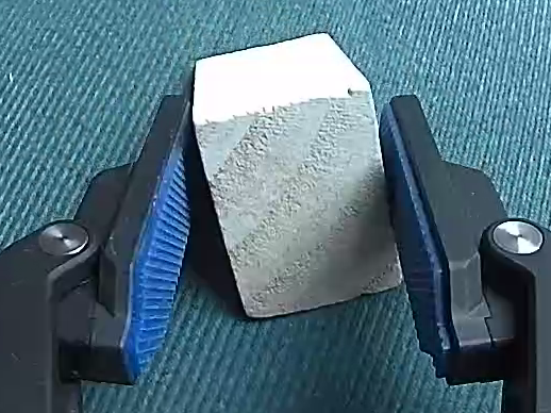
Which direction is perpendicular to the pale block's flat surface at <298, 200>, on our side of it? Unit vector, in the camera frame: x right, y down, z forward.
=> (0.12, 0.33, -0.94)
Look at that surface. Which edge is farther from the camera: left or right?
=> Right.
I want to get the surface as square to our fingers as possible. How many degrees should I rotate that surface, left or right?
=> Turn it 9 degrees left.
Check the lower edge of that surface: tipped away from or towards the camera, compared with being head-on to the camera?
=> Away.
